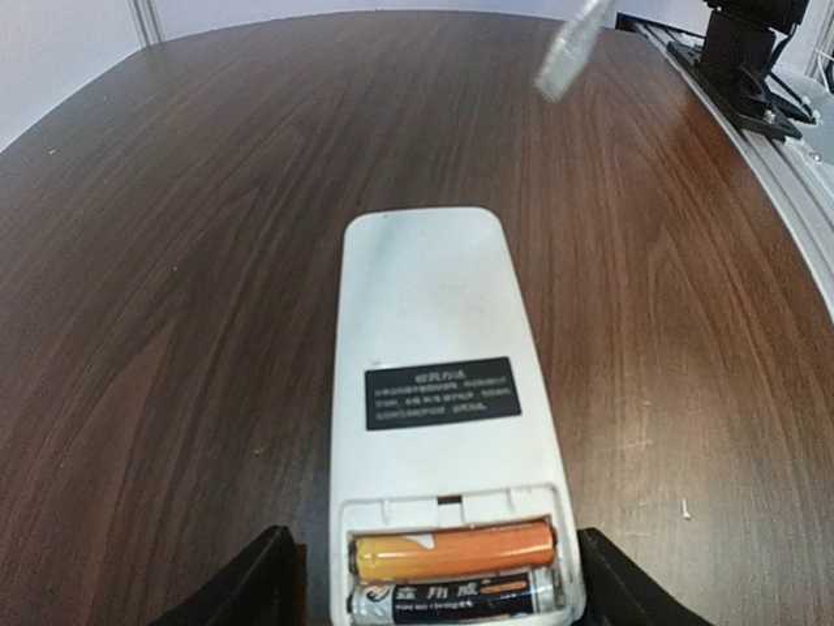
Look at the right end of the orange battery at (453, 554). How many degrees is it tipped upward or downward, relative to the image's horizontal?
upward by 5 degrees
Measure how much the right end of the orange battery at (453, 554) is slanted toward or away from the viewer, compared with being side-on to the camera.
away from the viewer by 2 degrees
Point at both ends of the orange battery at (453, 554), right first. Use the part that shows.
(554, 541) and (350, 560)
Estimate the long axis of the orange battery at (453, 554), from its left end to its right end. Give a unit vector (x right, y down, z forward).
[1.00, -0.08, 0.00]
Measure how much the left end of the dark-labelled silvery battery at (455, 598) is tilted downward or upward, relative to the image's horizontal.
downward by 3 degrees
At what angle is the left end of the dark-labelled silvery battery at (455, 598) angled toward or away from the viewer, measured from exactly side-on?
away from the viewer by 3 degrees
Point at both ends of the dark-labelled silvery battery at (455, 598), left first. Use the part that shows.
(349, 600) and (560, 587)
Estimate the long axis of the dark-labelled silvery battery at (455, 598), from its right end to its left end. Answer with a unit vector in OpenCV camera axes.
[-0.99, 0.10, 0.09]
